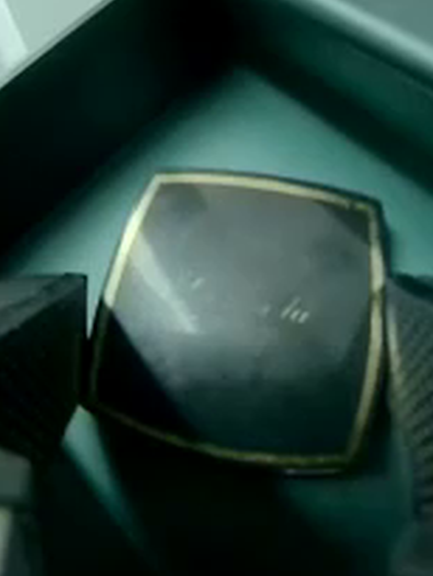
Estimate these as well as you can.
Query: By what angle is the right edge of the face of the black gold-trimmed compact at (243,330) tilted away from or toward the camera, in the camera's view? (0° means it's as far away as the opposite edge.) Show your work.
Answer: Normal (right, down, forward): (-0.17, -0.08, -0.98)
Result: toward by 6 degrees
